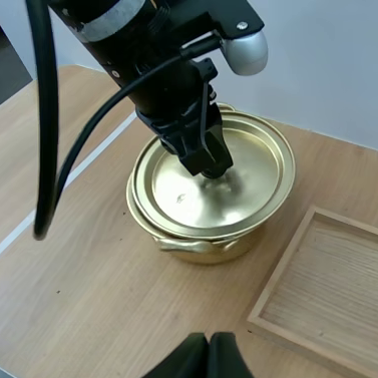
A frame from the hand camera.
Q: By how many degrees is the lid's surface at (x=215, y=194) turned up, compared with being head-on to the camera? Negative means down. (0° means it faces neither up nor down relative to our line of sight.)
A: 40
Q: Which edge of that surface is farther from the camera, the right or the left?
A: The left edge.
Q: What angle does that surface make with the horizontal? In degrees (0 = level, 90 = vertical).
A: 4 degrees.
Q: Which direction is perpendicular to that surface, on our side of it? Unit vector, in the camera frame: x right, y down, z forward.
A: [-0.21, -0.64, -0.74]
